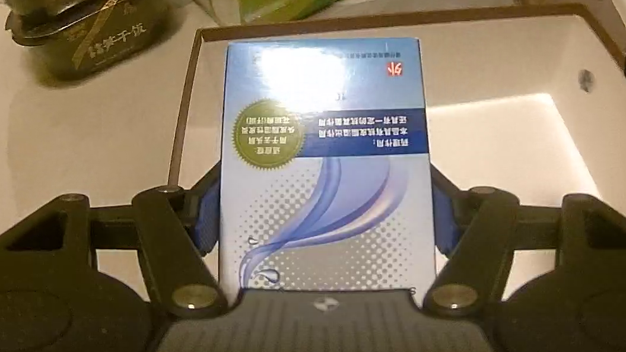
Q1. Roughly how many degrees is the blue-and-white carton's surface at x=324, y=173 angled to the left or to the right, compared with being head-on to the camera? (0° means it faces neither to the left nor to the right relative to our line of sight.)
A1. 2° left

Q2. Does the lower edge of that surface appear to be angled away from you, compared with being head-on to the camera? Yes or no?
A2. no

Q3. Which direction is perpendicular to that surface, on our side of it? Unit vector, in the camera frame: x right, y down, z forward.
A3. [-0.06, -0.18, -0.98]

